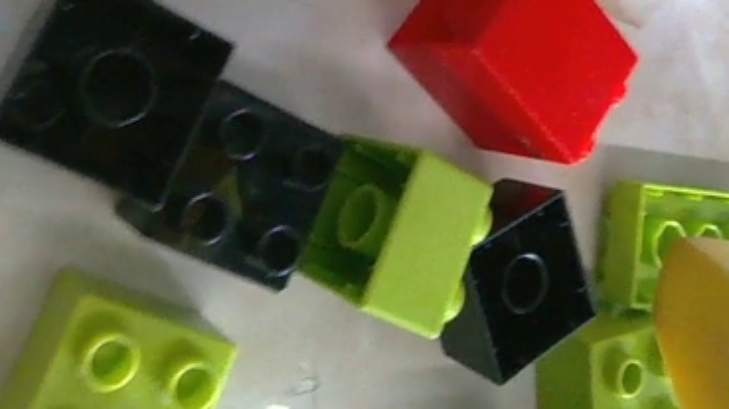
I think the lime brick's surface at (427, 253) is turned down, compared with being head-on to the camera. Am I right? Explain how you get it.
Normal (right, down, forward): x=0.49, y=0.17, z=-0.85
Result: Yes
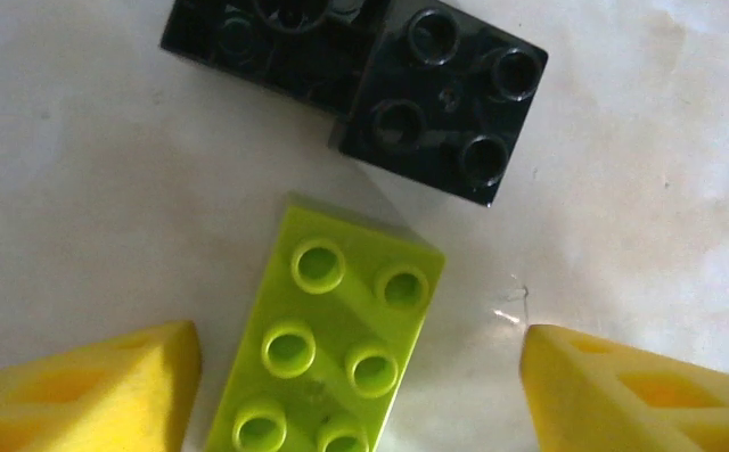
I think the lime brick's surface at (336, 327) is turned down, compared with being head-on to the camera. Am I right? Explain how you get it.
Normal (right, down, forward): x=0.18, y=0.20, z=-0.96
Result: Yes
